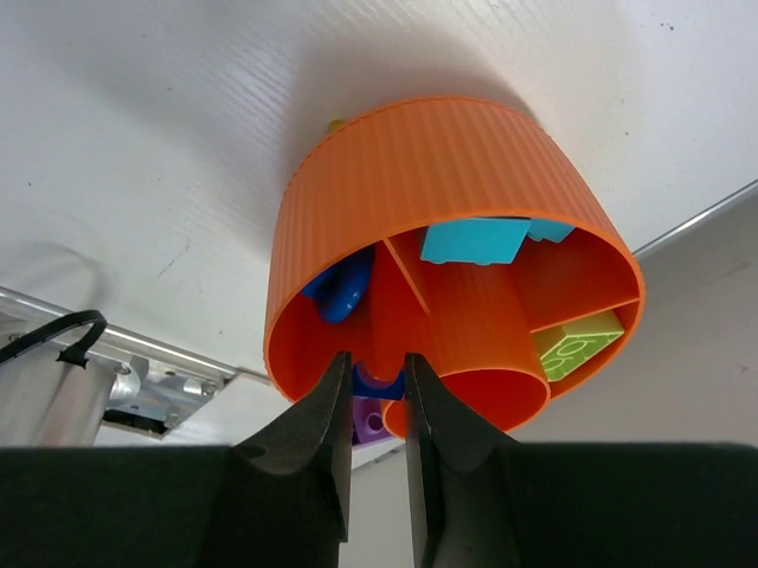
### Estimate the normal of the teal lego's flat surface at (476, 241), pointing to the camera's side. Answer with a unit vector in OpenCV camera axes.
(0.11, 0.76, -0.64)

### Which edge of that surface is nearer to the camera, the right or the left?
the left edge

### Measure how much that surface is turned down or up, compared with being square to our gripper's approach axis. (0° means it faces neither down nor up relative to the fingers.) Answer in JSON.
{"direction": "down", "degrees": 1}

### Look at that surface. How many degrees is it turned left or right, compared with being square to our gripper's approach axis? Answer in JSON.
{"direction": "right", "degrees": 6}

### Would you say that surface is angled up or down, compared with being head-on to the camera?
down

